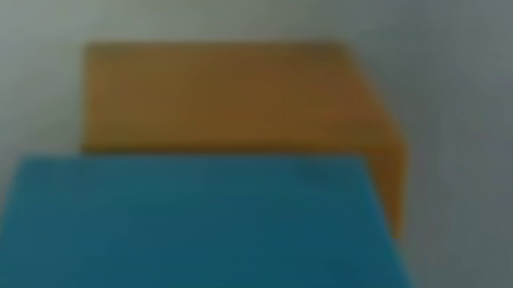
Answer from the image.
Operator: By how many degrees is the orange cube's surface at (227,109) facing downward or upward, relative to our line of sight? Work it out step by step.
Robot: Normal (right, down, forward): x=0.07, y=-0.90, z=-0.43
Result: 66 degrees up
